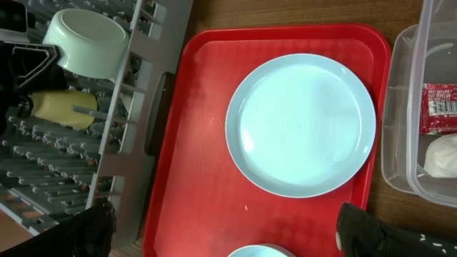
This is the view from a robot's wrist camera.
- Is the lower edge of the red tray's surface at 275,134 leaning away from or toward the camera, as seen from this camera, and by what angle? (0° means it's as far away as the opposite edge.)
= 7° toward.
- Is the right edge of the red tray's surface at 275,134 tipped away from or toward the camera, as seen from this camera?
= Toward.
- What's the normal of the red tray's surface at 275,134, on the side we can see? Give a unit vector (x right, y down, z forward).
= [-0.43, -0.13, -0.89]
